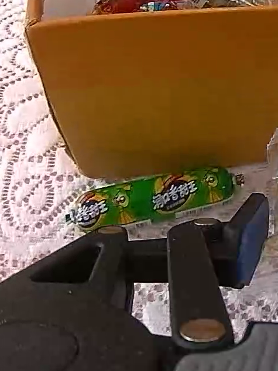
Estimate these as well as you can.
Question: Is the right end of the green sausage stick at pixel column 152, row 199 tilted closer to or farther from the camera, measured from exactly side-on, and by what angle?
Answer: 0°.

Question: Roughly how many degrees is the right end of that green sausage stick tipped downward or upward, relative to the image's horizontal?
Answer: 10° up.

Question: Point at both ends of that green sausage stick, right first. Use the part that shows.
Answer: column 236, row 183 and column 68, row 213

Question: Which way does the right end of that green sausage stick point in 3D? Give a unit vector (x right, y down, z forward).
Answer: x=0.98, y=-0.18, z=-0.02

